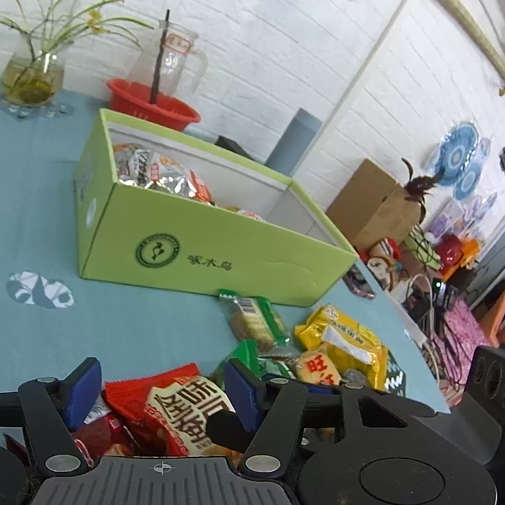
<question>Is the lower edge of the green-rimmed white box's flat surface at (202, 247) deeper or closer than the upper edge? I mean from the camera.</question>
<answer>deeper</answer>
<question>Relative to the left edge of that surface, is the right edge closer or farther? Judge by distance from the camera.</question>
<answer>farther</answer>
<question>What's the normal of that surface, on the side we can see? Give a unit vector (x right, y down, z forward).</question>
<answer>(0.39, 0.66, -0.64)</answer>
